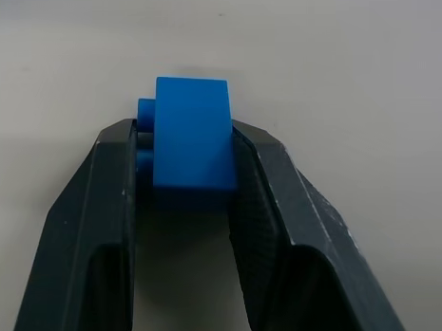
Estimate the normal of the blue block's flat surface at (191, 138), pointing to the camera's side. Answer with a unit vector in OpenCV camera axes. [0.18, -0.44, -0.88]
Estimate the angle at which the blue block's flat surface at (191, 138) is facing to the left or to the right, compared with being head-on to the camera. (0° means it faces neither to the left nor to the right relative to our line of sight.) 8° right.
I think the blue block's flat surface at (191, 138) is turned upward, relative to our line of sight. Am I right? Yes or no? Yes.
